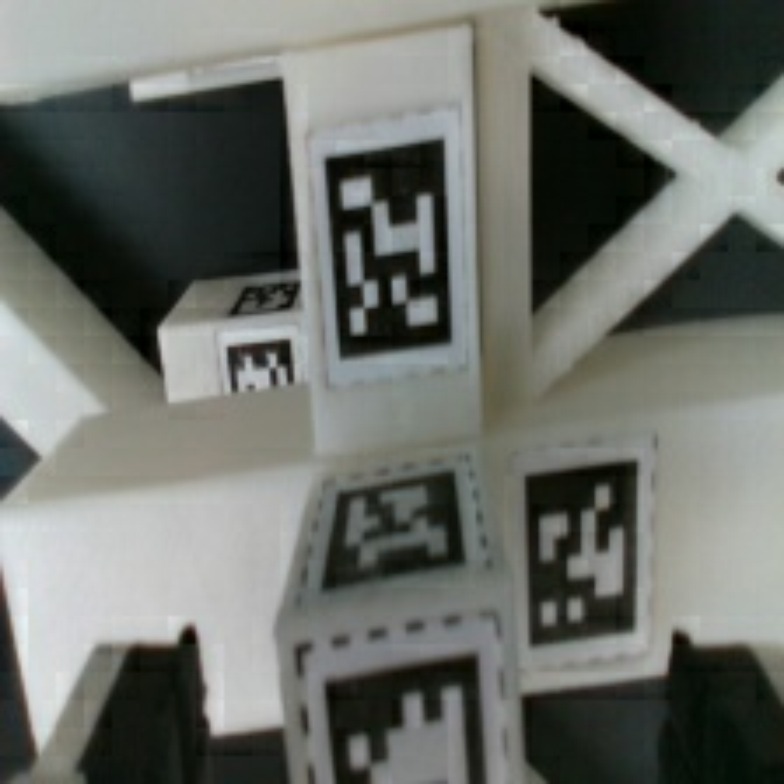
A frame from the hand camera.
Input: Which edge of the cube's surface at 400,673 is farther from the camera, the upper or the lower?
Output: lower
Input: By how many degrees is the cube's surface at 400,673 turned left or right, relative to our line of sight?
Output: 1 degree left
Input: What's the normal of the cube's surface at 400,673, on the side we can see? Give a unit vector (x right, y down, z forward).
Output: (-0.03, 0.27, -0.96)
